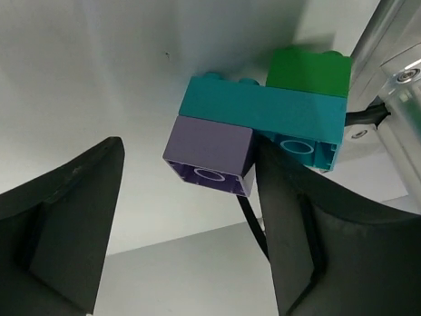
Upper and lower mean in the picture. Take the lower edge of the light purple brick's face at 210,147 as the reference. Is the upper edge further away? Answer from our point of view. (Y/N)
Y
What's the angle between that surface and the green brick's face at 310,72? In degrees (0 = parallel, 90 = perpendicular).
5°
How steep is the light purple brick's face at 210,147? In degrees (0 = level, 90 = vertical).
89°
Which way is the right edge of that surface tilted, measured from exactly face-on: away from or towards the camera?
towards the camera
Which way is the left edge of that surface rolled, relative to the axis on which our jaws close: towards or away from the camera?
away from the camera
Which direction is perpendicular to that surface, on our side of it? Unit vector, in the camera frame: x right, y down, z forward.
[-0.19, -0.34, -0.92]
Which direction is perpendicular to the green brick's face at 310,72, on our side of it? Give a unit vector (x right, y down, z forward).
[-0.19, -0.42, -0.88]
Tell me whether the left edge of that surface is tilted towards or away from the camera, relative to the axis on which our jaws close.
away from the camera
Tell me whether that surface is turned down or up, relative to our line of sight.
up
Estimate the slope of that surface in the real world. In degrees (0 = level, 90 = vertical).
86°
